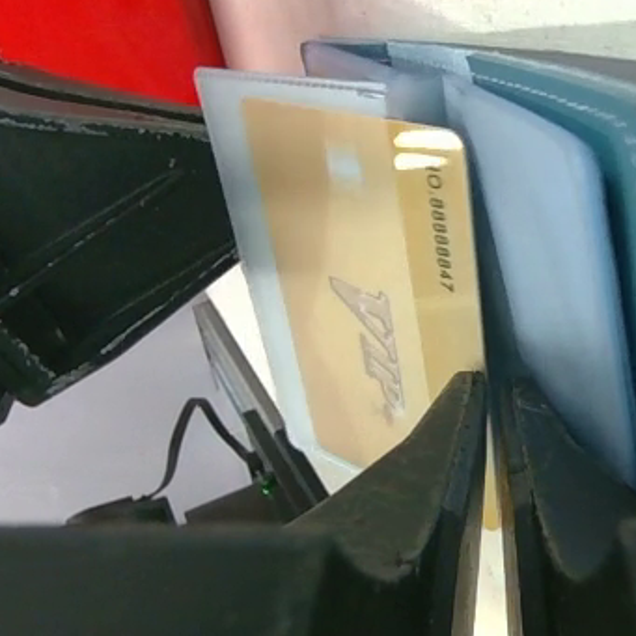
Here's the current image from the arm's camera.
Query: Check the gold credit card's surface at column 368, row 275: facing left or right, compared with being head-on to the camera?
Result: left
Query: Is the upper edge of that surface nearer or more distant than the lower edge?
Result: nearer
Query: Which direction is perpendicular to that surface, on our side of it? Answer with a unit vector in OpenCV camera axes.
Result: (-0.71, 0.44, -0.55)
